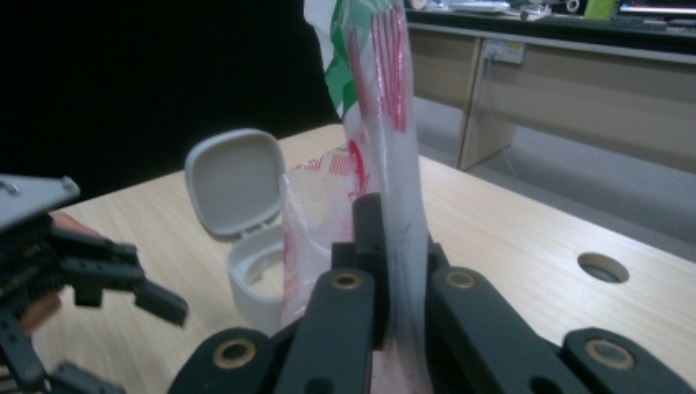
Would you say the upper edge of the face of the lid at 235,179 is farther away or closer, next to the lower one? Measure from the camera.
closer
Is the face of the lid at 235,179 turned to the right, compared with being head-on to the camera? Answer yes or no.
yes
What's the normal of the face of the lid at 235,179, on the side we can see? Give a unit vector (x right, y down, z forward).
x=0.69, y=0.38, z=-0.62
